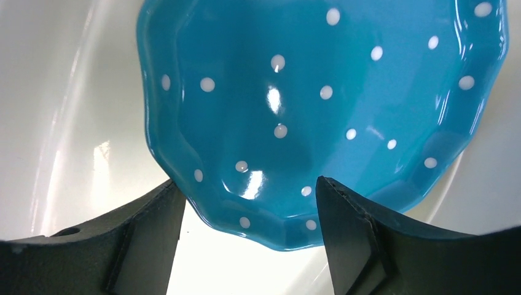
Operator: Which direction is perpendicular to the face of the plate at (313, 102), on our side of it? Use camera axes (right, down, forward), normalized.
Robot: [0.18, 0.37, -0.91]
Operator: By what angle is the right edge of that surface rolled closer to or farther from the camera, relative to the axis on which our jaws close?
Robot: farther by 10 deg
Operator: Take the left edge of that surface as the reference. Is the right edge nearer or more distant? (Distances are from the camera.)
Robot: more distant
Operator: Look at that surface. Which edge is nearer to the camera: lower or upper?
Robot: upper
